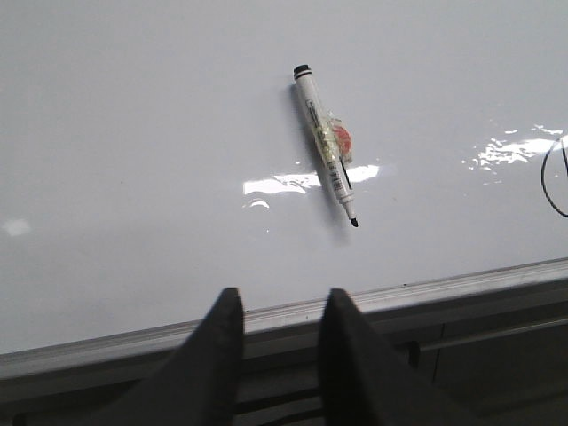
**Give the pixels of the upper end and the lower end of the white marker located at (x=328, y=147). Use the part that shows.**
(x=298, y=66) and (x=357, y=226)

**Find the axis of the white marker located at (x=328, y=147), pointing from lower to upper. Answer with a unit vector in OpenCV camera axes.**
(-0.34, -0.94, -0.03)

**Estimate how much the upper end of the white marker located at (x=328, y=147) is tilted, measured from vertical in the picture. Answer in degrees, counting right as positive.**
-20

